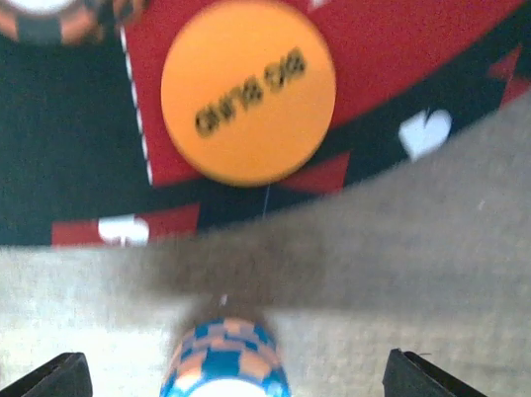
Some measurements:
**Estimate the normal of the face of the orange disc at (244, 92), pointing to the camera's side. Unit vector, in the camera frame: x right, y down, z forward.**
x=0.12, y=0.14, z=-0.98

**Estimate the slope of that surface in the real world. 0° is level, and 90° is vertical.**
2°.

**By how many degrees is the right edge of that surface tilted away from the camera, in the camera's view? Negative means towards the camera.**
4

